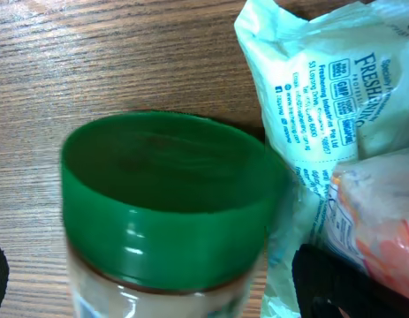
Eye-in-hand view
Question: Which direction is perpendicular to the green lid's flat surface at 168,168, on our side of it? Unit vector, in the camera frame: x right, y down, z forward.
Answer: (0.18, -0.80, -0.57)

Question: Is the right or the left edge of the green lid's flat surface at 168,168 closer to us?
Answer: The left edge

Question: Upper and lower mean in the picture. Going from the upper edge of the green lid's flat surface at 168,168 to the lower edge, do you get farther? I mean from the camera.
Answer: No

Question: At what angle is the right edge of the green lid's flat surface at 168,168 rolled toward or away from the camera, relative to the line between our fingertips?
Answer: 4° away from the camera

